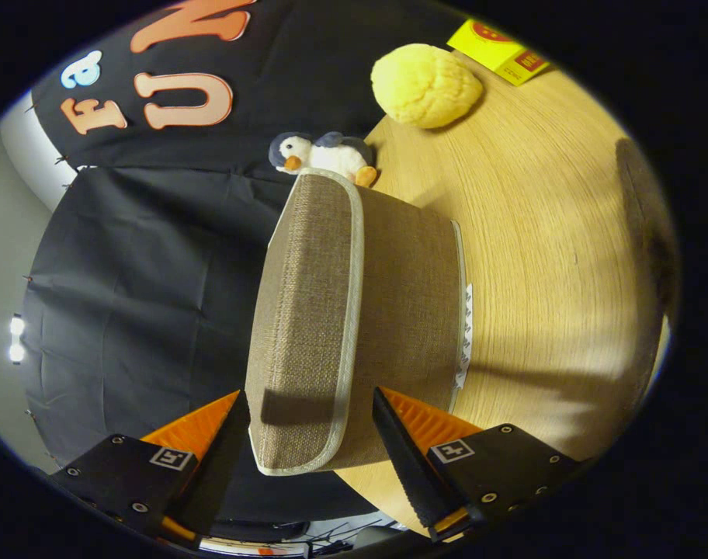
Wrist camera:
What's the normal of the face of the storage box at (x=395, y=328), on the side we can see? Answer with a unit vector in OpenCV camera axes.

[0.52, -0.22, -0.83]

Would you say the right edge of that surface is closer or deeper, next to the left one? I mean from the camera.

Deeper.

